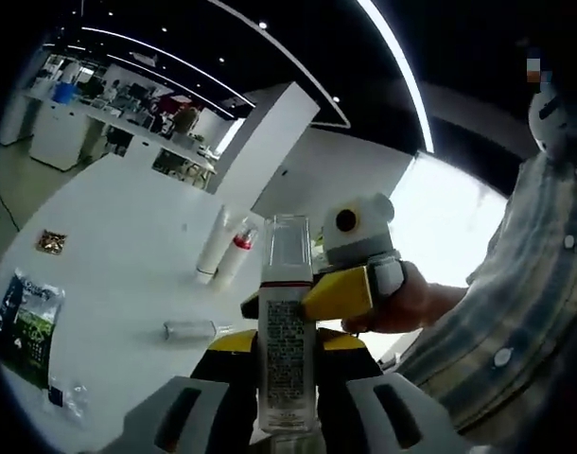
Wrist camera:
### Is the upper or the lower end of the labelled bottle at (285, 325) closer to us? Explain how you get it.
Ends: lower (284, 433); upper (285, 215)
Axis, upper to lower (right, down, forward): x=0.01, y=0.78, z=-0.62
Result: lower

